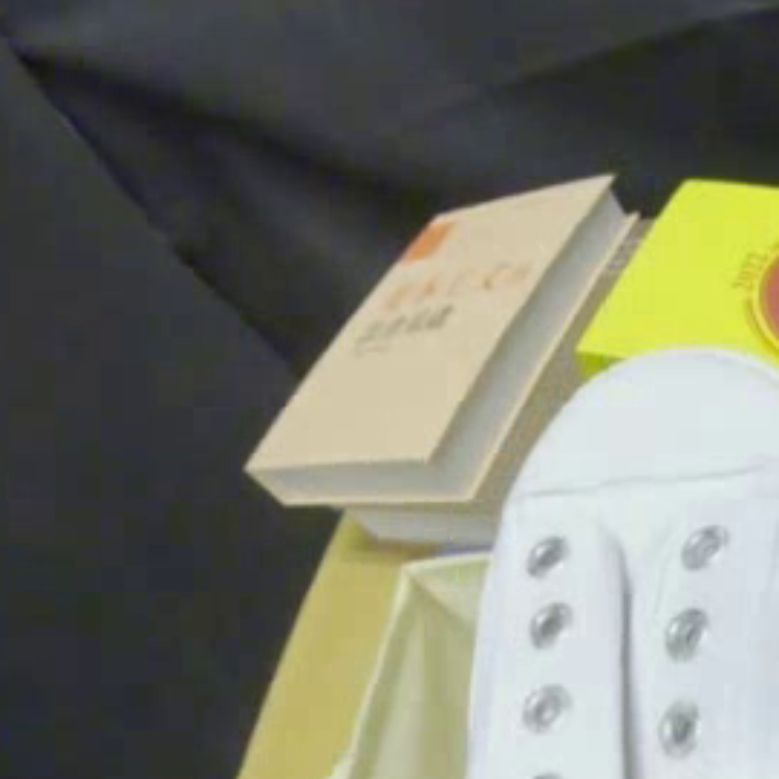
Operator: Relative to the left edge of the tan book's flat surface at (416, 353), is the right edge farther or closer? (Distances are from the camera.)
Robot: closer
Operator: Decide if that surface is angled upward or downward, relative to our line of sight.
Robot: up
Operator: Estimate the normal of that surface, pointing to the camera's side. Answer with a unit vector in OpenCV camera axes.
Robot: [-0.57, -0.68, -0.46]
